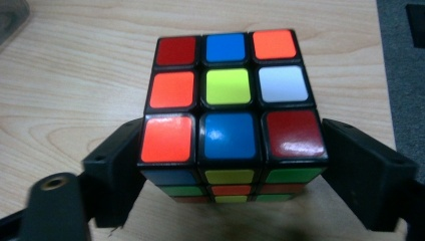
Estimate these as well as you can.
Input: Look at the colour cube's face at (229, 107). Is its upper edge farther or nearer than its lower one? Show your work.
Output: Normal (right, down, forward): (-0.06, -0.43, -0.90)
Result: Farther.
